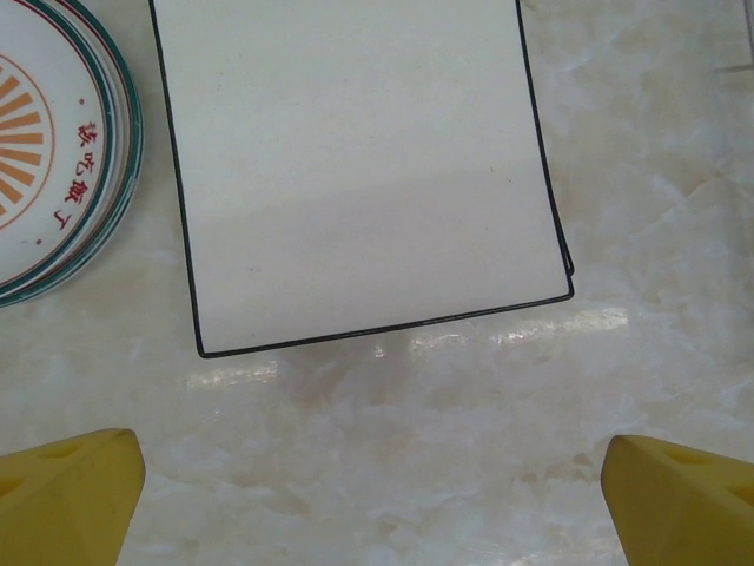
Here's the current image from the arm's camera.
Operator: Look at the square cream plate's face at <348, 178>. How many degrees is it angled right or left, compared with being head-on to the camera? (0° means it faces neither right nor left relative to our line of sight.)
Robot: 0 degrees.
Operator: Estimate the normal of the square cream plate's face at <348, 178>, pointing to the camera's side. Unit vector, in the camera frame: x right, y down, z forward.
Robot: x=0.06, y=-0.06, z=-1.00
